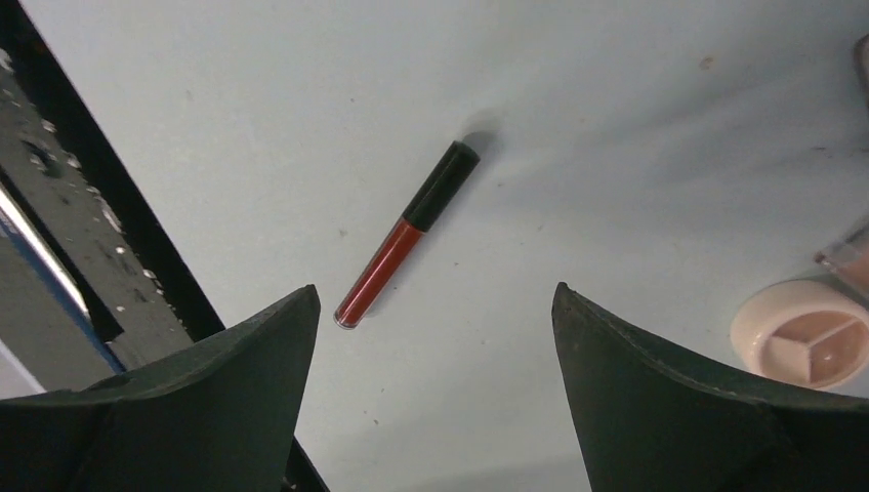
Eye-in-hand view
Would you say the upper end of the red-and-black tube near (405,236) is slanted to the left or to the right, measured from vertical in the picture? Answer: To the right
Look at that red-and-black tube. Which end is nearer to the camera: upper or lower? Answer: The upper end
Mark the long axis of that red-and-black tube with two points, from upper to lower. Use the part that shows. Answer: (470,147) and (339,325)
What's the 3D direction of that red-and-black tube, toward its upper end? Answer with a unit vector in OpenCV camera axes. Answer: (0.56, -0.72, -0.41)
